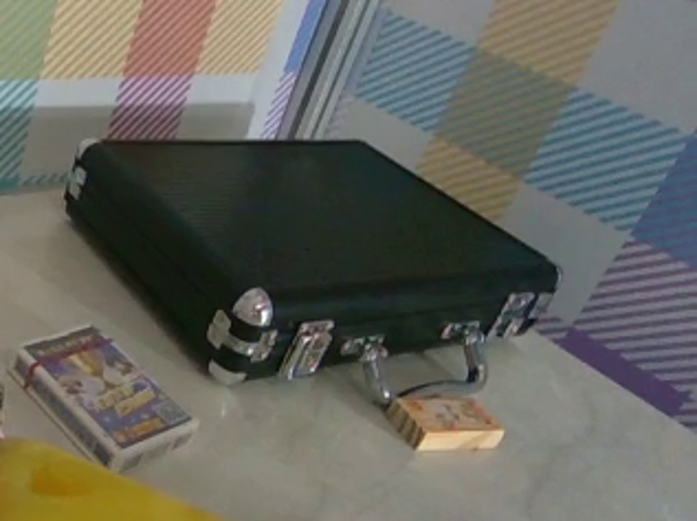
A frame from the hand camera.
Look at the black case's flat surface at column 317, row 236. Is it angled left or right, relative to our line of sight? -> right
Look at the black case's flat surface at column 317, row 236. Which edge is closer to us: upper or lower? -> the lower edge
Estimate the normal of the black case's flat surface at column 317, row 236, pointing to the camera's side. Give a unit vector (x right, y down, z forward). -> (0.39, -0.82, -0.41)
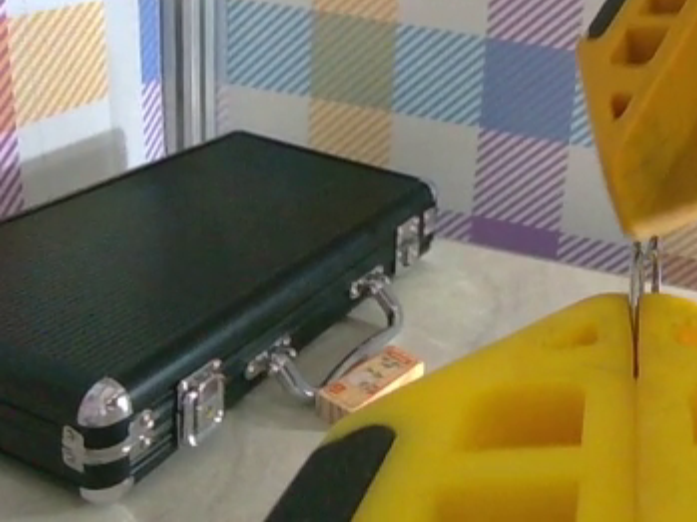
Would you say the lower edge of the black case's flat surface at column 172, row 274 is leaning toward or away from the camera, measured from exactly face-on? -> toward the camera
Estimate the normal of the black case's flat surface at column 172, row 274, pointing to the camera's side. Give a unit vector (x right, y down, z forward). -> (0.01, -0.87, -0.49)
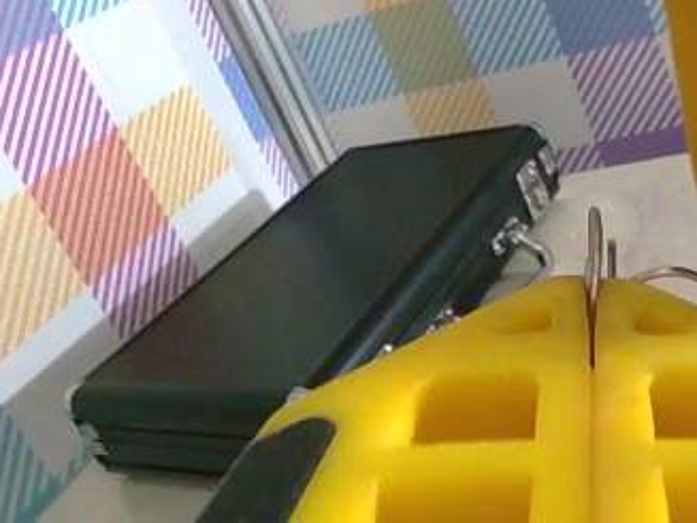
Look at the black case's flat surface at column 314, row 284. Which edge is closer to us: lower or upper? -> the lower edge
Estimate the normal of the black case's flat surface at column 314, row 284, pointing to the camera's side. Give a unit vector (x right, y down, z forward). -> (-0.40, -0.81, -0.42)
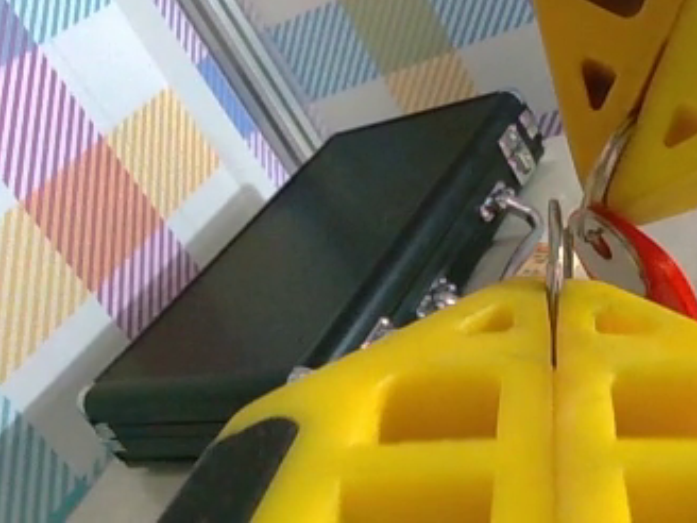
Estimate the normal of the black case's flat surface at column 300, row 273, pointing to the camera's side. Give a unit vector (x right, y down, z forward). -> (-0.49, -0.76, -0.41)
